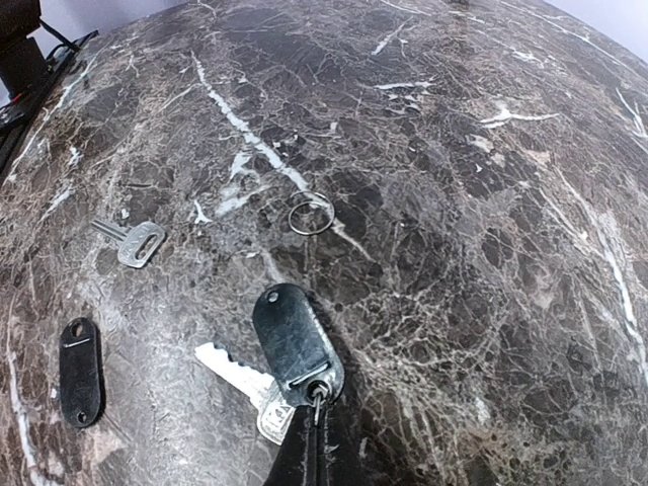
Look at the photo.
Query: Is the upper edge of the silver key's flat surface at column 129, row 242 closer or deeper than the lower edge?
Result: deeper
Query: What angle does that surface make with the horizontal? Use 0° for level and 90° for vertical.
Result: 1 degree
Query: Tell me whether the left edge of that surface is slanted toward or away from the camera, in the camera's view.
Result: away from the camera
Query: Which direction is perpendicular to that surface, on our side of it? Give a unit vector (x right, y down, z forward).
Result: [-0.09, -0.58, -0.81]
